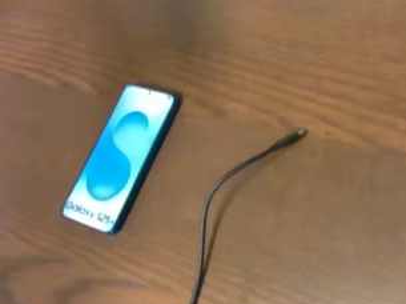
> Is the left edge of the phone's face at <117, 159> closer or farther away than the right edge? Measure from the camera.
farther away
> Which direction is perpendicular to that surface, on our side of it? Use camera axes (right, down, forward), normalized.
(-0.61, -0.34, -0.72)
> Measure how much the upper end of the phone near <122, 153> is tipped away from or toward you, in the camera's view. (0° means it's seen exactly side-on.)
away by 1 degree
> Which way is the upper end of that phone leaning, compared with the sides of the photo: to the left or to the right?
right
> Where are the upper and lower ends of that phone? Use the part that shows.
<158, 84> and <83, 226>
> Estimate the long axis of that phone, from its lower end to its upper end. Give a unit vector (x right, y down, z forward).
(0.42, -0.90, 0.08)
